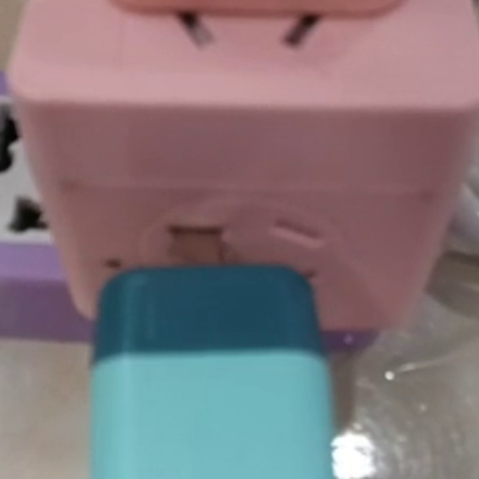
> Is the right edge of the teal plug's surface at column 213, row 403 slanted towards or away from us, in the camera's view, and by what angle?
away by 2°
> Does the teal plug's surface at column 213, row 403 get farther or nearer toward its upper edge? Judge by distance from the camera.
farther
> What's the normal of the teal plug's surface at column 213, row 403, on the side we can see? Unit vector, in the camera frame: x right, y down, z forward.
x=0.06, y=-0.50, z=-0.86
